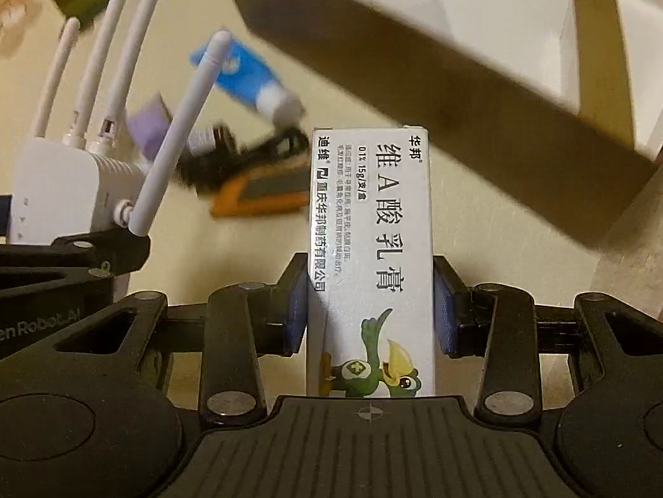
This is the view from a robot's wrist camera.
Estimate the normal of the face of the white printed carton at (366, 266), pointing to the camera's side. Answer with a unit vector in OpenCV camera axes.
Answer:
(-0.10, -0.20, -0.98)
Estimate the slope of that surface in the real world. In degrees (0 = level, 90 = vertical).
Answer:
10 degrees
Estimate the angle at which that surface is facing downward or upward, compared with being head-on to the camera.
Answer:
Up by 9 degrees
